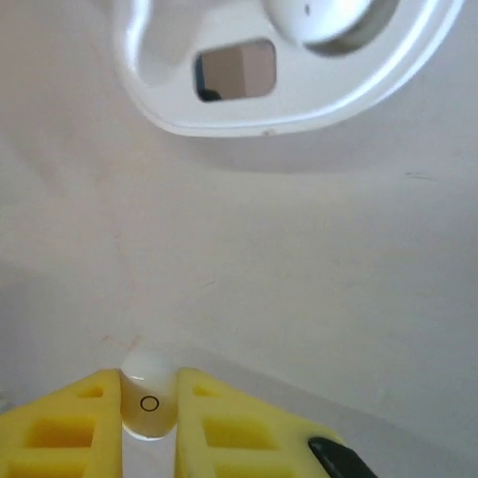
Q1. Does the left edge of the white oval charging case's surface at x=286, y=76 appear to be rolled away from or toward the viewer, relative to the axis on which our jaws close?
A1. Away

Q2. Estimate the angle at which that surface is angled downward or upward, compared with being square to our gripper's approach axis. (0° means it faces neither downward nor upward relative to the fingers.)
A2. Down by 1 deg

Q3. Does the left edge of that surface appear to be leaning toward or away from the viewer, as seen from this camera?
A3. Away

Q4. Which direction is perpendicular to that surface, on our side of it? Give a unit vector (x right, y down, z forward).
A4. (-0.50, 0.33, -0.80)

